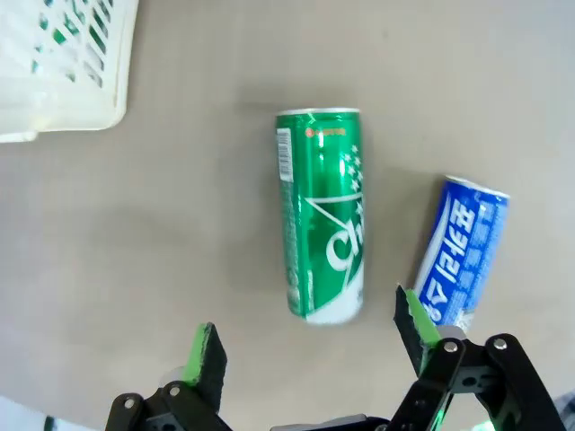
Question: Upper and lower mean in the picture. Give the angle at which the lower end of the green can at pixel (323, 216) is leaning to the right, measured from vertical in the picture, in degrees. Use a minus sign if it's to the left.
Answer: 3

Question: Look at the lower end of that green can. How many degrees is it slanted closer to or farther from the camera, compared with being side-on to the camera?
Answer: 16 degrees farther

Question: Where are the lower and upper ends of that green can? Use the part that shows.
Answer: (327, 323) and (316, 108)

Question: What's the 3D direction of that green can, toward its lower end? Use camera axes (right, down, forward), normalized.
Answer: [0.08, 0.97, 0.24]

